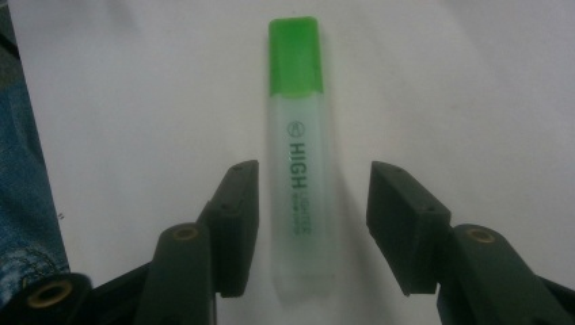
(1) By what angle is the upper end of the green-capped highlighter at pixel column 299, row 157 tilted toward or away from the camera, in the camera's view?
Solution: 5 degrees away.
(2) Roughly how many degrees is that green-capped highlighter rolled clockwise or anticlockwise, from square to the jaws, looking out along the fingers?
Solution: 3 degrees anticlockwise.
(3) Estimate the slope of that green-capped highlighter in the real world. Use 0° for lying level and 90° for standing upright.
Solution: 9 degrees.
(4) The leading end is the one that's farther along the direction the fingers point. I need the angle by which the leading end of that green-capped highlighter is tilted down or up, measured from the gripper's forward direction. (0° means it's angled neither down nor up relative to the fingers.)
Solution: 69 degrees up.
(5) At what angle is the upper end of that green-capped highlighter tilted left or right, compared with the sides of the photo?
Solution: 3 degrees left.
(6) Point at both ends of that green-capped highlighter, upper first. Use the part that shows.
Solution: column 292, row 18 and column 306, row 295
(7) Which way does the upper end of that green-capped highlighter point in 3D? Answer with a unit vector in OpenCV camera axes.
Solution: [-0.05, -1.00, 0.06]
